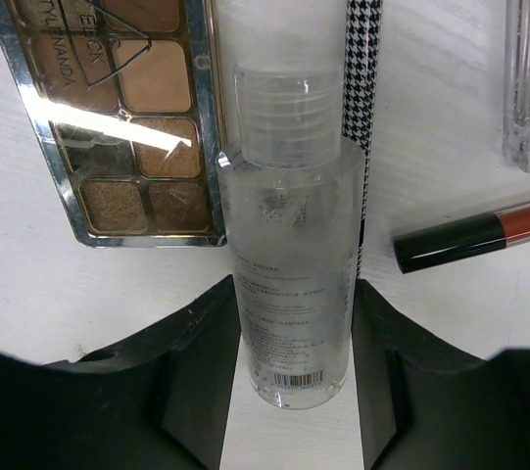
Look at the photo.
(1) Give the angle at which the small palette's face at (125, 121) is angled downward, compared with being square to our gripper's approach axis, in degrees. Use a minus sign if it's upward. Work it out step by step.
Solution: Normal (right, down, forward): (-0.01, 0.57, -0.82)
Fingers: (0.08, -0.76, 0.64)
Result: -15
